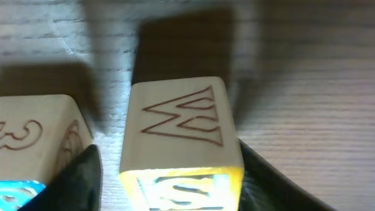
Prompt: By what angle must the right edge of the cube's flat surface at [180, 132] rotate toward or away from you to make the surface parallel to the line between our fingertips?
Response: turn it away from me by 7 degrees

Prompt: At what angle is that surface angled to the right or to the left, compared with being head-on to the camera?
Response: left by 3 degrees

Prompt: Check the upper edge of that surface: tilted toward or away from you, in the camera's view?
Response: away

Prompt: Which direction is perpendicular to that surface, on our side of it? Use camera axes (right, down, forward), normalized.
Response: (-0.03, -0.62, -0.79)

